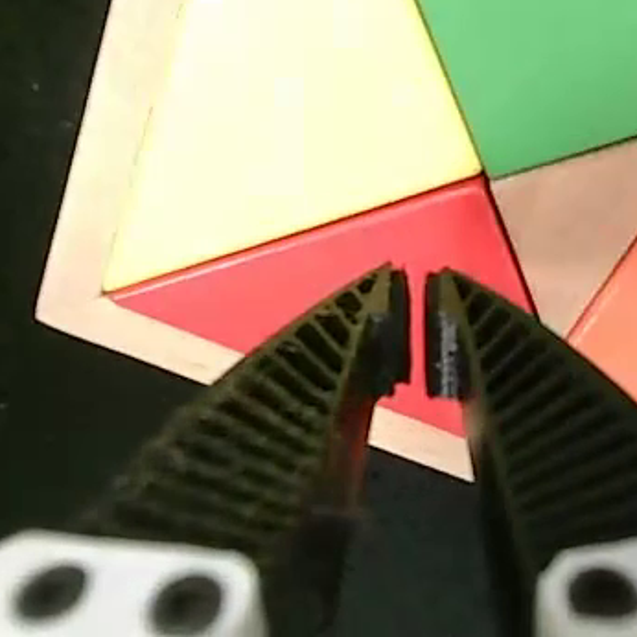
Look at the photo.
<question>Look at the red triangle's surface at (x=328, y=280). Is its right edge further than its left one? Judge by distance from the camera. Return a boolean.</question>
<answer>False</answer>
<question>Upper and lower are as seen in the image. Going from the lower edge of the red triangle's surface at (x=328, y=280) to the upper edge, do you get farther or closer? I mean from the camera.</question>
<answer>Closer</answer>
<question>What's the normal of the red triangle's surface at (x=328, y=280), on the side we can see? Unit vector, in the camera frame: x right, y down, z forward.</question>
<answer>x=-0.18, y=0.58, z=-0.79</answer>
